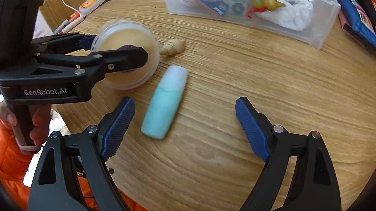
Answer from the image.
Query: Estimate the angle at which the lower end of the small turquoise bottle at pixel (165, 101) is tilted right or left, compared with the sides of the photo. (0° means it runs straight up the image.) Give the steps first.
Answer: Ends: lower (152, 137); upper (179, 66)
Result: Left by 21 degrees
